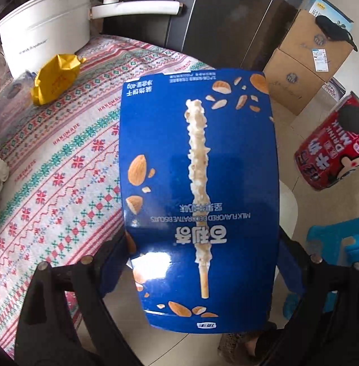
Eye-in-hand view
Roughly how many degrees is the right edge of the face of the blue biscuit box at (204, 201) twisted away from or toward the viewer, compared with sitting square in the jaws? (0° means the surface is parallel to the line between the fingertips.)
3° toward
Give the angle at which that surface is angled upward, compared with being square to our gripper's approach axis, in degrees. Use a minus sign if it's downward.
16
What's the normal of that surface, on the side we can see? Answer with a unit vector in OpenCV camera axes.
[-0.15, 0.03, -0.99]
